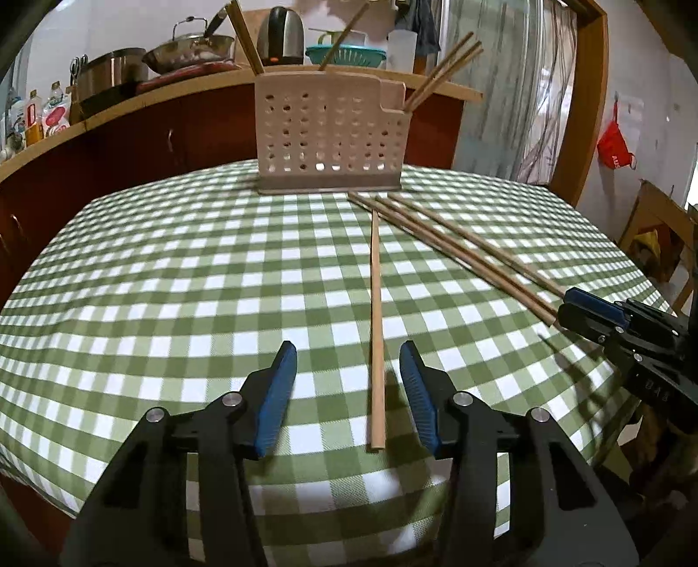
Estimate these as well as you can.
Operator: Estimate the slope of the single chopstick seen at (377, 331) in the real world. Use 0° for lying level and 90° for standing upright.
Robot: 1°.
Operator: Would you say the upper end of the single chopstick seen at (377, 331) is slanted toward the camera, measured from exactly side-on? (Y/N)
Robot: N
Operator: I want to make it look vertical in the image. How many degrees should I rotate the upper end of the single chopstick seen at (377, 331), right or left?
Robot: Turn it right by 1°.
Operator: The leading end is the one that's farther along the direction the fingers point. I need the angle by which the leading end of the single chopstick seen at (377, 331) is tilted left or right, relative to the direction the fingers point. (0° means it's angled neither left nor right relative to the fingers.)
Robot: Right by 4°.
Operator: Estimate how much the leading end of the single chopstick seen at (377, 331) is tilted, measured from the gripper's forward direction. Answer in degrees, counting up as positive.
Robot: 24
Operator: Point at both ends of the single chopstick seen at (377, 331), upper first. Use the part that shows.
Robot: (373, 210) and (377, 451)
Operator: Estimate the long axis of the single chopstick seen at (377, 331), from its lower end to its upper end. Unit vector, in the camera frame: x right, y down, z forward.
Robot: (0.06, -0.64, 0.77)
